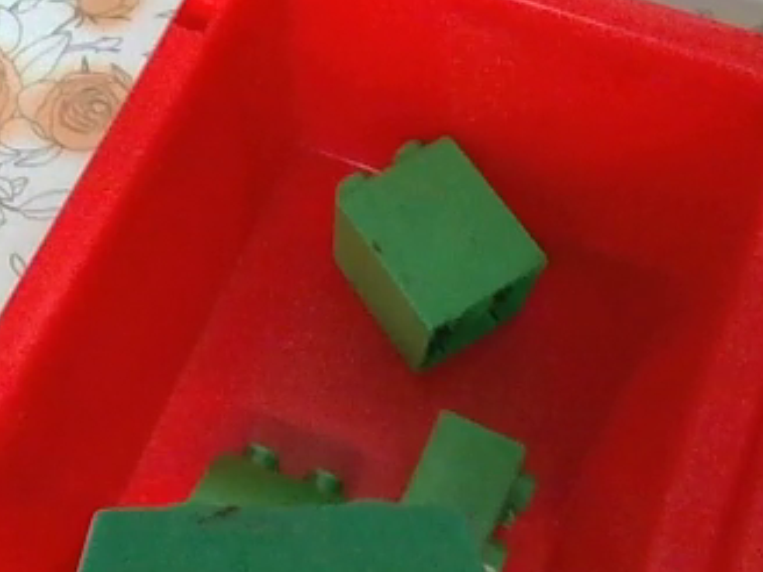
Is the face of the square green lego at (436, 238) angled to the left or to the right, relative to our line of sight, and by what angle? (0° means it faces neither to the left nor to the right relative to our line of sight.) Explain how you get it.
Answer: Normal (right, down, forward): [0.04, -0.38, -0.93]
Result: right by 6°
